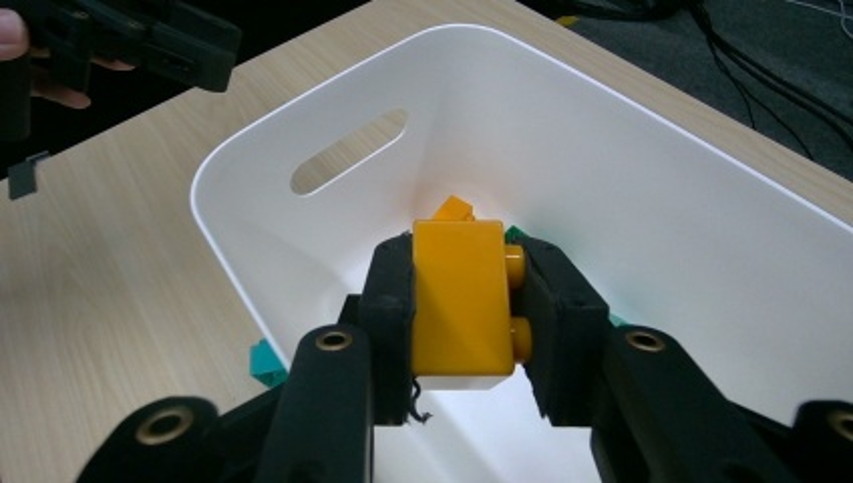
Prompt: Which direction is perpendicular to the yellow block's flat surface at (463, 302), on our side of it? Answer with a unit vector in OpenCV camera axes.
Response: [-0.04, -0.36, -0.93]

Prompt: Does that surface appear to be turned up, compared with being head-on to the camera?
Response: yep

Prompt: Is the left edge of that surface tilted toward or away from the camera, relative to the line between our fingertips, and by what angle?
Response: 3 deg away from the camera

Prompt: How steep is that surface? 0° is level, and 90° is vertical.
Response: 11 deg

